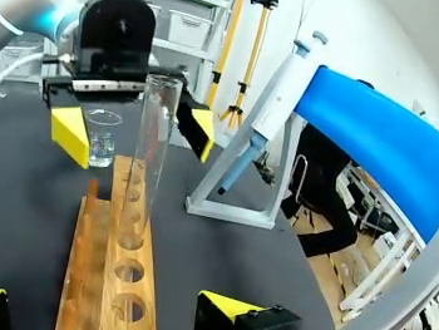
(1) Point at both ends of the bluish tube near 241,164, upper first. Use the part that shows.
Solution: 262,135 and 218,192
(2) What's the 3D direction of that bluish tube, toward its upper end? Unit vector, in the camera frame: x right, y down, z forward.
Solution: (0.59, -0.75, -0.30)
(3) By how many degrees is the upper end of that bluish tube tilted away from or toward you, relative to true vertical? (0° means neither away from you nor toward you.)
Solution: 6° away from me.
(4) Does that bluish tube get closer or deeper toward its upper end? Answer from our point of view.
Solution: Closer.
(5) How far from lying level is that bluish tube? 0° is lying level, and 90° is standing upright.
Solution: 76°.
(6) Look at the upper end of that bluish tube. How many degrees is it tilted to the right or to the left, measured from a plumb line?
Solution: 13° to the right.
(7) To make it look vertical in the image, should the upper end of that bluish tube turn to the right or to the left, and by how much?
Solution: Turn it 38° to the left.
